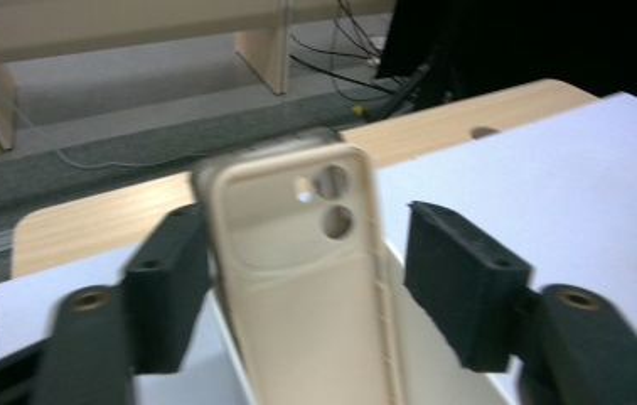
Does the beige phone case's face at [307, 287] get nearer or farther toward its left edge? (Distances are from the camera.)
Nearer

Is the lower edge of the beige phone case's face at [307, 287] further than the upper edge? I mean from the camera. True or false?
True

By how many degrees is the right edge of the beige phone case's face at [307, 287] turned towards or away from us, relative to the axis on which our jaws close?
15 deg away from us

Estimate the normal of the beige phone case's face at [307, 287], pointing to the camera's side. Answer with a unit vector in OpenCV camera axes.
[0.36, 0.14, -0.92]

